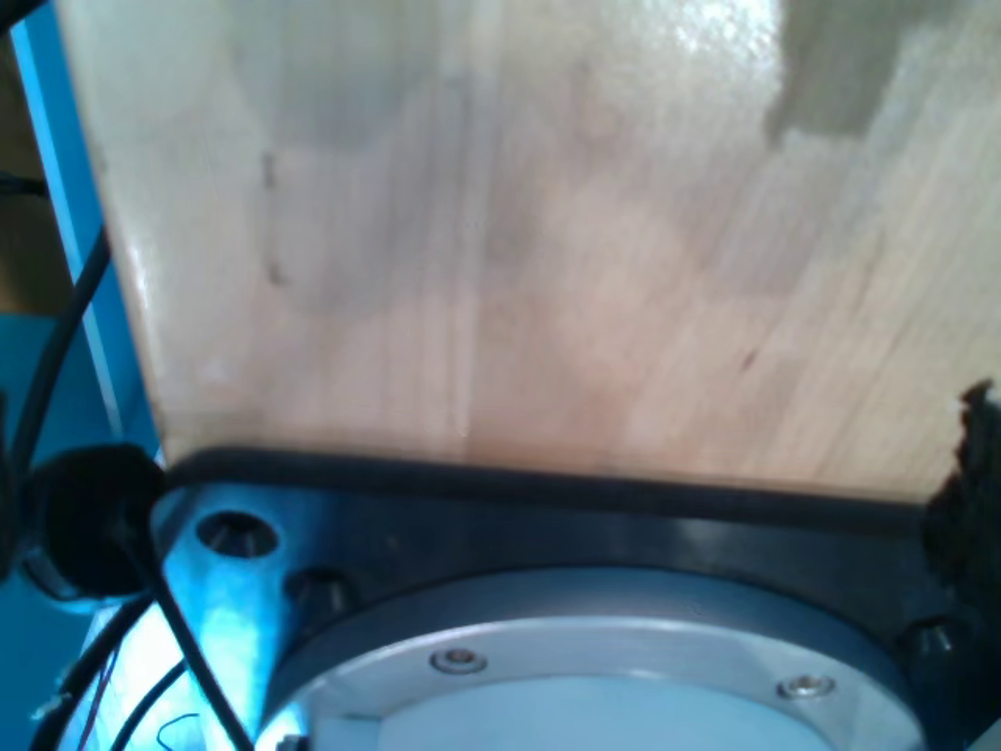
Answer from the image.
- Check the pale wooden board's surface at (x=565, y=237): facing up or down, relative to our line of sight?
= down
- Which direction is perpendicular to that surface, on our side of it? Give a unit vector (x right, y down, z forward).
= (-0.03, 0.68, -0.73)
